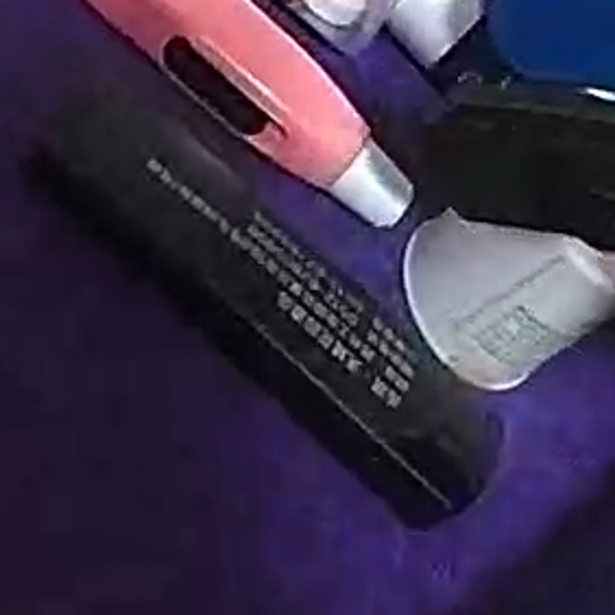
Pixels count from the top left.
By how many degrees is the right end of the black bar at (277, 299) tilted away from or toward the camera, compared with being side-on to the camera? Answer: Away by 13°.
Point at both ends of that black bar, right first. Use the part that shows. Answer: (476, 497) and (67, 107)
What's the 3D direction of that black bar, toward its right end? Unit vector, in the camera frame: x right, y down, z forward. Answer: [0.72, 0.66, 0.23]
